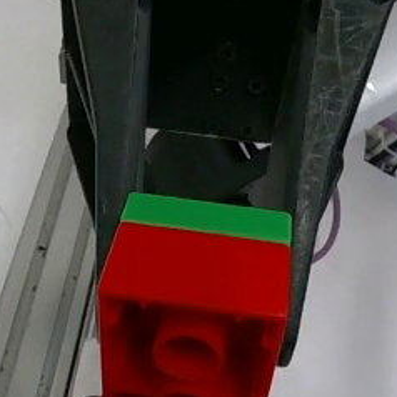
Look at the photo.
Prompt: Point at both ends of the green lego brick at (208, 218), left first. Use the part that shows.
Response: (123, 207) and (292, 229)

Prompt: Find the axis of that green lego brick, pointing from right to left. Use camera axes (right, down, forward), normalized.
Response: (-0.99, -0.12, 0.02)

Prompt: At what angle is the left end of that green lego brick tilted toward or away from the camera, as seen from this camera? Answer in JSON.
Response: {"direction": "none", "degrees": 0}

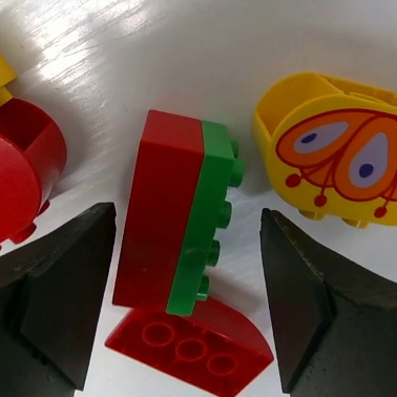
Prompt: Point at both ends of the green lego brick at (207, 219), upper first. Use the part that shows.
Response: (231, 126) and (182, 316)

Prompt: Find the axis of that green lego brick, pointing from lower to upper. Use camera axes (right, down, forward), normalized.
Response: (0.21, -0.86, -0.46)

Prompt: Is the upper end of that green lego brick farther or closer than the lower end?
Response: Closer

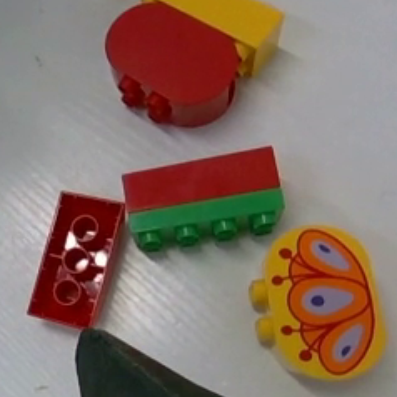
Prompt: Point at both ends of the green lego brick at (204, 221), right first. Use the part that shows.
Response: (285, 207) and (130, 234)

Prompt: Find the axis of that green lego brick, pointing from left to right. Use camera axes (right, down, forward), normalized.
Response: (0.98, -0.18, 0.04)

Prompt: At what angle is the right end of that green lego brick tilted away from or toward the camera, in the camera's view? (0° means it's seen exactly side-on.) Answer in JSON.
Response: {"direction": "away", "degrees": 3}

